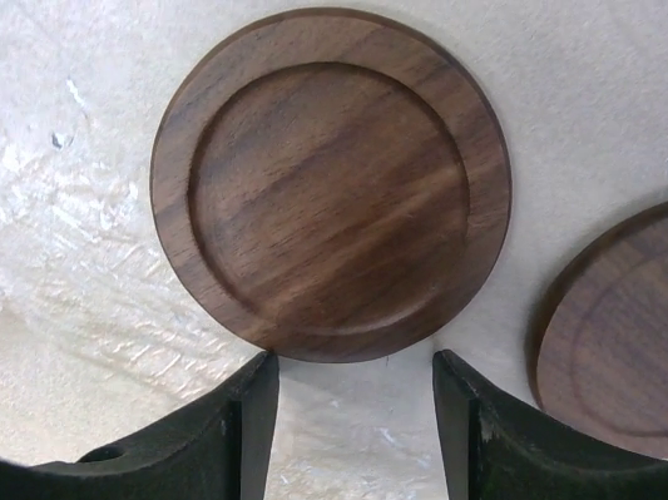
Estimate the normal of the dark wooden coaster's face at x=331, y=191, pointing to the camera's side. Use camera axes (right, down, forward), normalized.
x=-0.06, y=0.38, z=-0.92
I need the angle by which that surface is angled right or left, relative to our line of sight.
left by 4°
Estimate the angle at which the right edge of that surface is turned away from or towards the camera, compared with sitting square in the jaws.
towards by 1°
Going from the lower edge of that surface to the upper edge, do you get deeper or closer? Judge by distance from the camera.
closer
